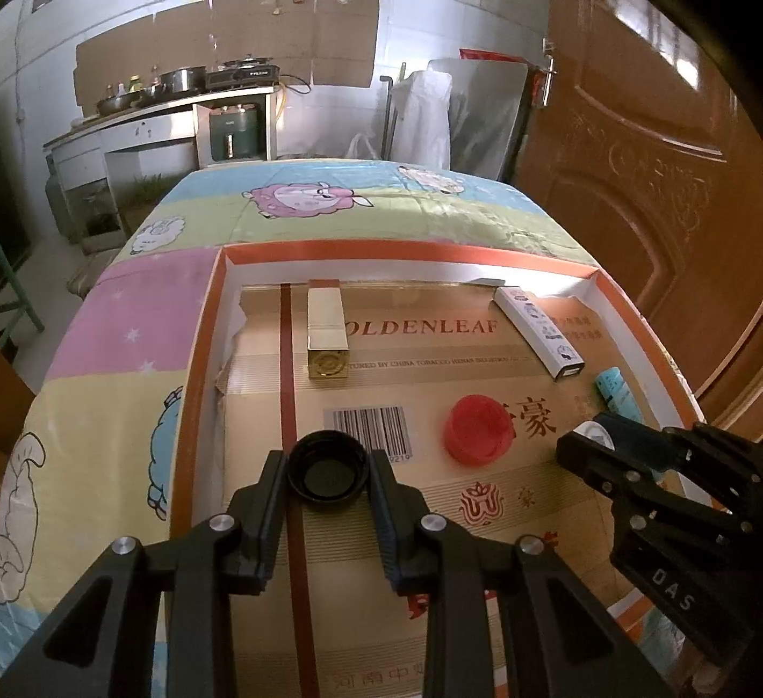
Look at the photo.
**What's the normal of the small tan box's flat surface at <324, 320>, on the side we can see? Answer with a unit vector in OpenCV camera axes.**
x=0.16, y=-0.73, z=-0.66

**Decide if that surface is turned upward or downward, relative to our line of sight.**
Upward.

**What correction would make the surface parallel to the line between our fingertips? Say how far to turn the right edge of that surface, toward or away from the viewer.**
Turn it toward the viewer by 2 deg.

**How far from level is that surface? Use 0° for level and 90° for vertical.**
4 deg.

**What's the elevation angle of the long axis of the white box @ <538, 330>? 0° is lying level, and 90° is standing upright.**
2 deg.

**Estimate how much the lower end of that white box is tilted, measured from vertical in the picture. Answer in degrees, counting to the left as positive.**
-38

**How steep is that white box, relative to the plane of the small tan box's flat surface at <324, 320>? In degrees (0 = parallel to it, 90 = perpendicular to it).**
2 deg.

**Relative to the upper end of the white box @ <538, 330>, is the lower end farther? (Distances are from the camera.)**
No.

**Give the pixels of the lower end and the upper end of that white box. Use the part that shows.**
<573, 378> and <500, 285>

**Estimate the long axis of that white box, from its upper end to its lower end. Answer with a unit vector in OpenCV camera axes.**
x=0.30, y=0.70, z=-0.65

